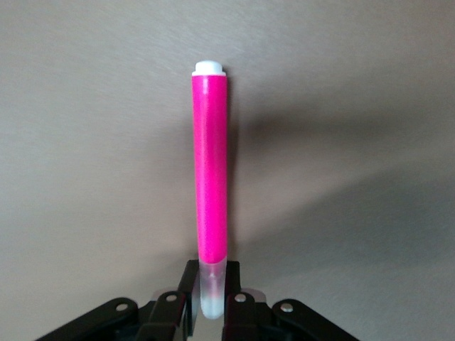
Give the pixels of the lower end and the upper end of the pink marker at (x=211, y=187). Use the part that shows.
(x=213, y=318) and (x=209, y=60)

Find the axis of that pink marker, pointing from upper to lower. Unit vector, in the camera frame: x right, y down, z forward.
[0.00, 0.97, 0.25]

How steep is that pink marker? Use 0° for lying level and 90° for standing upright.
5°

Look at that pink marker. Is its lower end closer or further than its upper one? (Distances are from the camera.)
Further

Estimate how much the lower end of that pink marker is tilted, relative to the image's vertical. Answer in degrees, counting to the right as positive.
1

